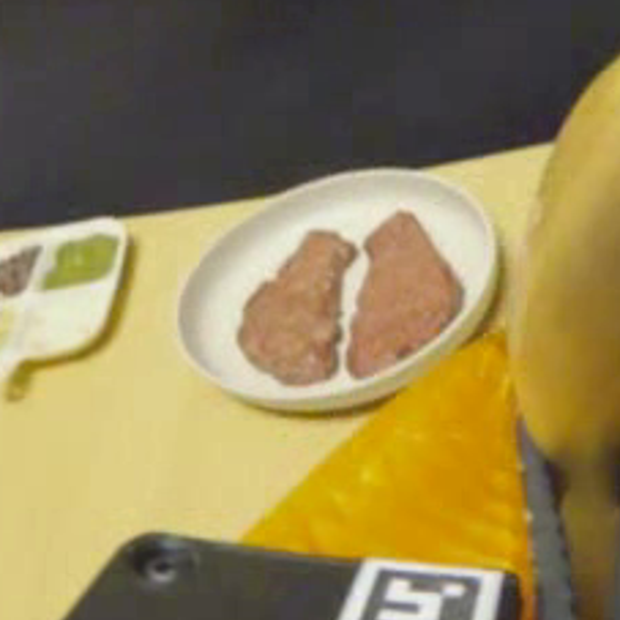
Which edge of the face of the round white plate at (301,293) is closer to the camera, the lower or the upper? Lower
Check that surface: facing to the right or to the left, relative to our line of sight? Left
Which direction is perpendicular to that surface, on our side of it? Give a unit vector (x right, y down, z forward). [-0.44, -0.61, -0.66]
